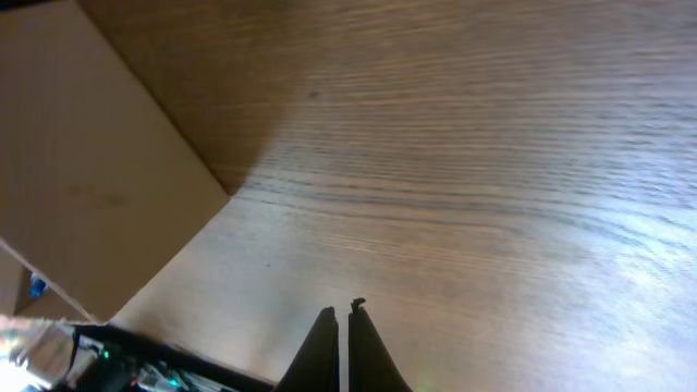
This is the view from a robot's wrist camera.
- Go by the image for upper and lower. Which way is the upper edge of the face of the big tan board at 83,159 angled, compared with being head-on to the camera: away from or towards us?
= away from us
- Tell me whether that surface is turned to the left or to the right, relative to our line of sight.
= to the right
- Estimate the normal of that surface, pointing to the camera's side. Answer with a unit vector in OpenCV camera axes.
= x=0.82, y=-0.21, z=-0.54
